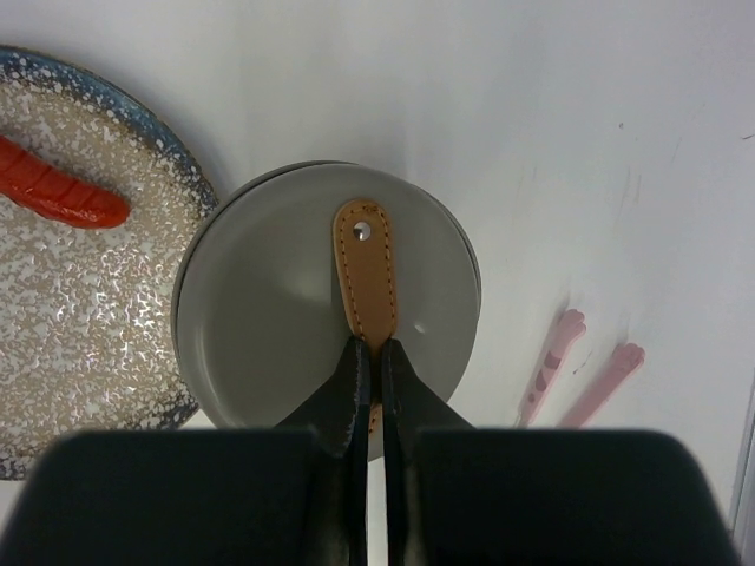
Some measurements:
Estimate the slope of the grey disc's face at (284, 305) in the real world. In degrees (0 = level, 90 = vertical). 7 degrees.
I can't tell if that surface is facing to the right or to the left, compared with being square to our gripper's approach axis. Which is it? To the right.
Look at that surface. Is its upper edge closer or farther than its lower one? Closer.
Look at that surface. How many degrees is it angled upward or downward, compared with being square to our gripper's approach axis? Upward by 42 degrees.
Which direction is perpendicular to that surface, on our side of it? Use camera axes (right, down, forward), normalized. [0.25, 0.11, -0.96]
